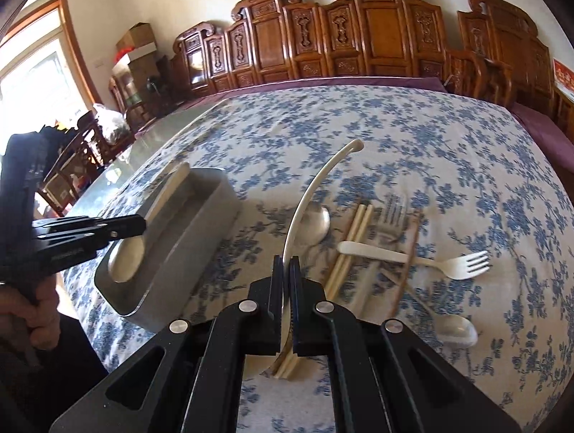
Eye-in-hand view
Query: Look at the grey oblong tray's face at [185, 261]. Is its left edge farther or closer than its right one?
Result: Closer.
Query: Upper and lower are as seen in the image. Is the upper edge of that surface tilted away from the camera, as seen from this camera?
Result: No.
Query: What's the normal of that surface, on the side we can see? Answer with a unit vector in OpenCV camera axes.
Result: (0.91, 0.13, -0.39)
